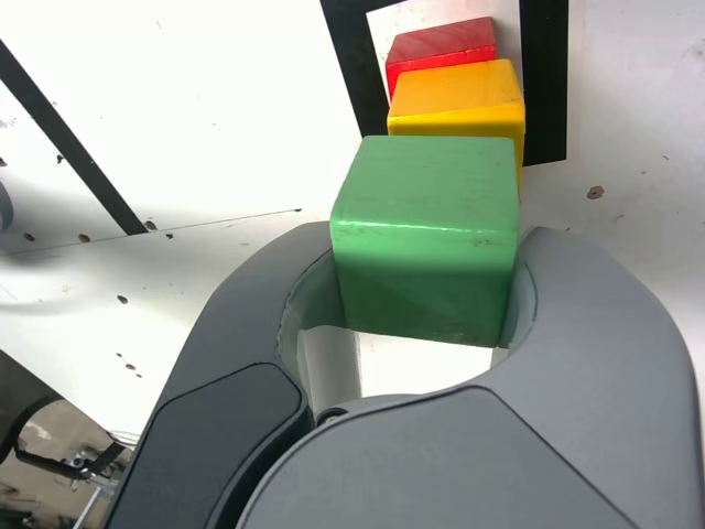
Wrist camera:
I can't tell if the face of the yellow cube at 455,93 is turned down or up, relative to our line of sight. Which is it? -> up
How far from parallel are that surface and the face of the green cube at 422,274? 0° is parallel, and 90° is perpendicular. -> 81 degrees
